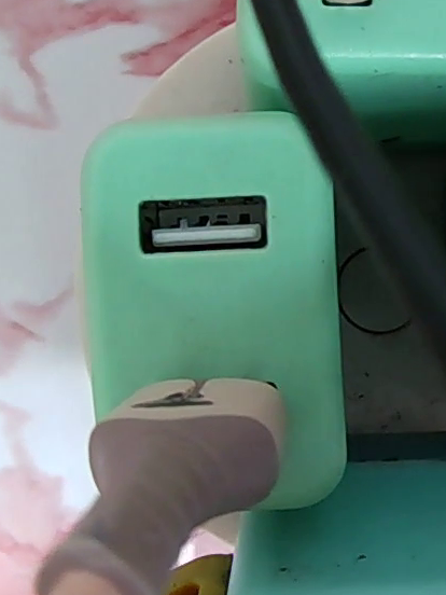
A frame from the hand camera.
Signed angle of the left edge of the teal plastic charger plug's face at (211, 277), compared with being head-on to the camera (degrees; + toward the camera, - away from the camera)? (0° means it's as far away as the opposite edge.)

-14

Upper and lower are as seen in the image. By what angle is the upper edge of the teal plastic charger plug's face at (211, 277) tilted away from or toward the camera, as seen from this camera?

1° away

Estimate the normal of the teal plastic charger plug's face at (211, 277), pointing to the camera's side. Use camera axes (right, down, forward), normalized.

(-0.22, 0.01, -0.98)

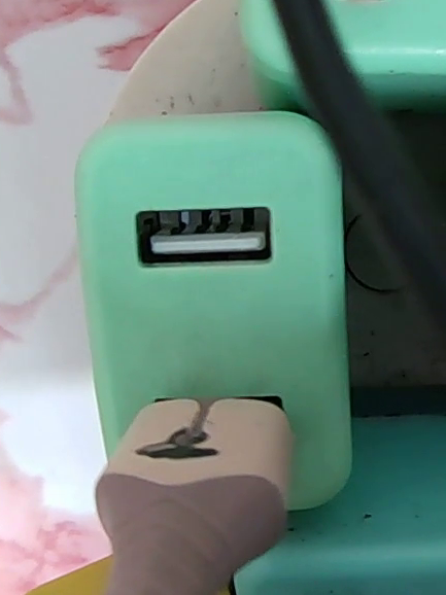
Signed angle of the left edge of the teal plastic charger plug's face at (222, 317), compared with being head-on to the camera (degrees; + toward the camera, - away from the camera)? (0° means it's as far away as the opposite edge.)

-9

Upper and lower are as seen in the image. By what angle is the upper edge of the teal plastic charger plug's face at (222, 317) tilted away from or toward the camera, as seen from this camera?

14° toward

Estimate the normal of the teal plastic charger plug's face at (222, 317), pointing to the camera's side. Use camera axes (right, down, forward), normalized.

(-0.16, 0.22, -0.96)

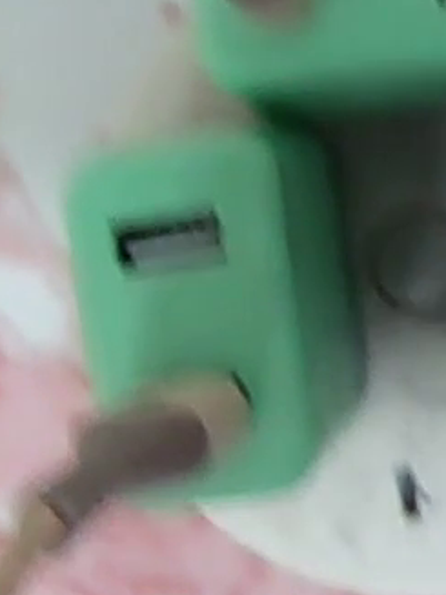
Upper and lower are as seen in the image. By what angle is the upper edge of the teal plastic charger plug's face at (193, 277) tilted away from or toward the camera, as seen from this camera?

4° toward

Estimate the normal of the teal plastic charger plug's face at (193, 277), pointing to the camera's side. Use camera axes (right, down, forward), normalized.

(-0.18, 0.09, -0.98)

